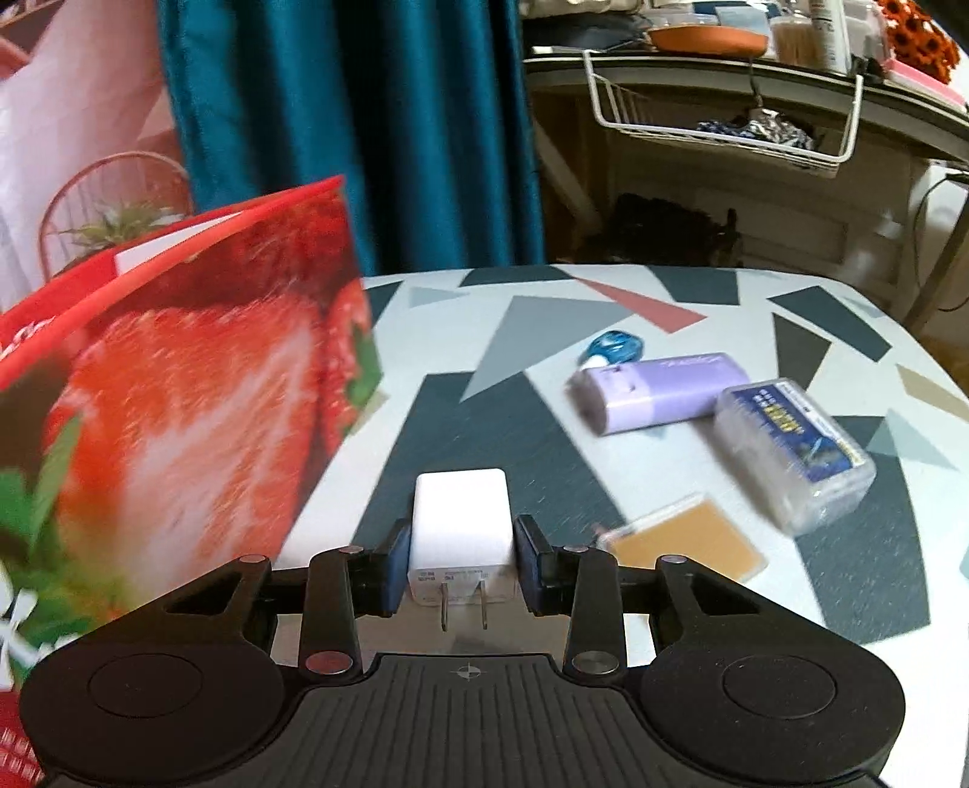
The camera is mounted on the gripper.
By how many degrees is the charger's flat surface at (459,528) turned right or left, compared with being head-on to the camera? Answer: 3 deg left
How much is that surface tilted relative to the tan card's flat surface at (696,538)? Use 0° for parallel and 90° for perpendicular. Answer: 6 deg
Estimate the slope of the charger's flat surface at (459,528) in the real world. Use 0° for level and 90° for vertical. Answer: 6 deg
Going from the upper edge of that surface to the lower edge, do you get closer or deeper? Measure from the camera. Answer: Closer
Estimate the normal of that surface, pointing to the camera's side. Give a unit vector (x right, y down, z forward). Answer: [0.00, -0.81, -0.59]
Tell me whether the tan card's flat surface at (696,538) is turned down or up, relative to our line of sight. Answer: Up
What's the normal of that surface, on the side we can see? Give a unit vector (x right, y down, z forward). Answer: [-0.06, -0.86, -0.51]
